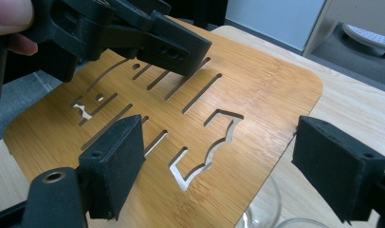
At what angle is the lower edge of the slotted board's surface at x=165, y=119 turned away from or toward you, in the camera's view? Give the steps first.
Normal (right, down, forward): [-0.20, -0.50, -0.84]
Result: Toward by 30°
